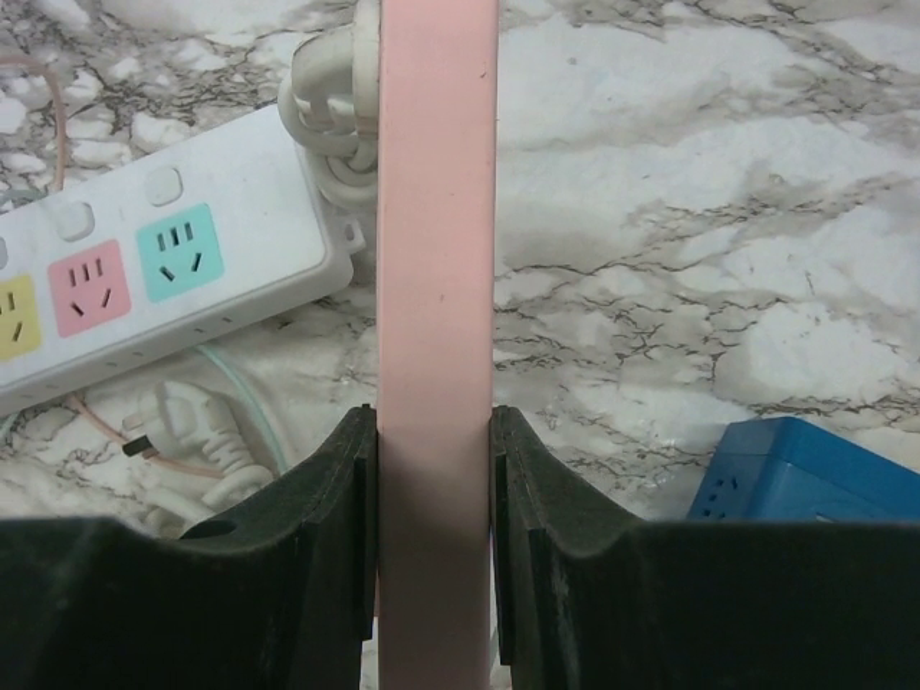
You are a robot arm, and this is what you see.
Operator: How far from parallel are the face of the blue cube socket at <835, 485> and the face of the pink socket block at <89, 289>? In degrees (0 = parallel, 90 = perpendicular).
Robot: 8°.
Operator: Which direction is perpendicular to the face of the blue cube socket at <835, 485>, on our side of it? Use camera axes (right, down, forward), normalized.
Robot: [-0.07, -0.23, -0.97]
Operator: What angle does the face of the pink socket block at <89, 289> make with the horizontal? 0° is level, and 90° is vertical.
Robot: 6°.
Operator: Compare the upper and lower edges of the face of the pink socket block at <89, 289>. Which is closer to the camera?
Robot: Lower.
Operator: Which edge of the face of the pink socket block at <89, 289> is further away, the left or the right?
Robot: Left.
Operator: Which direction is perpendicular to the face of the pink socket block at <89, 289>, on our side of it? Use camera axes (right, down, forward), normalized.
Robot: [-0.16, -0.12, -0.98]
